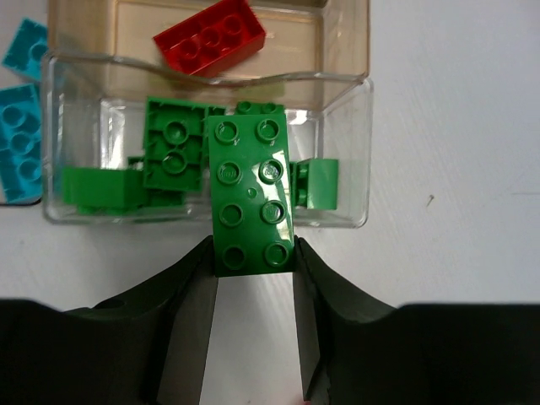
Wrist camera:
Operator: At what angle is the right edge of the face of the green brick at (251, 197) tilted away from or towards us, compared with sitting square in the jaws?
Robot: 5° away
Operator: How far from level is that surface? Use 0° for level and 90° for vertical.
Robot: 5°
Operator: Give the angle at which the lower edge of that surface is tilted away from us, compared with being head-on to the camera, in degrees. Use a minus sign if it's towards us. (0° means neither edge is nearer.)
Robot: -5
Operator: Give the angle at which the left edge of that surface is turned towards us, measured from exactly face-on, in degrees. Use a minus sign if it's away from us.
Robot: 2
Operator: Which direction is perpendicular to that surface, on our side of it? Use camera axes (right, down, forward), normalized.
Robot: x=0.09, y=-0.08, z=-0.99
